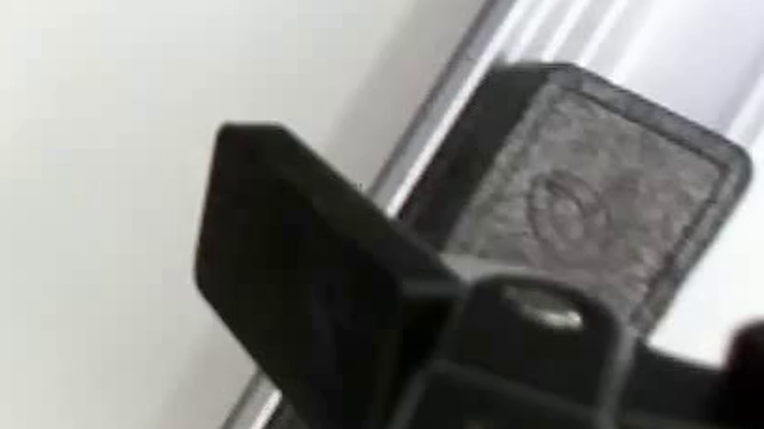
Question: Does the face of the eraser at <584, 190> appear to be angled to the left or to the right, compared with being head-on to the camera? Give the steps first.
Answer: Normal (right, down, forward): (0.35, 0.02, -0.93)
Result: right

